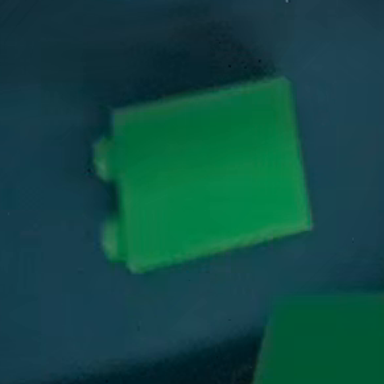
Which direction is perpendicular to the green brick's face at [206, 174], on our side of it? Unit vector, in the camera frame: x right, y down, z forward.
(-0.10, -0.03, -0.99)
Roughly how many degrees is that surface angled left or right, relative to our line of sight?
5° left.
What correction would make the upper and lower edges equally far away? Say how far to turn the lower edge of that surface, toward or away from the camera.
Turn it 3° away from the camera.
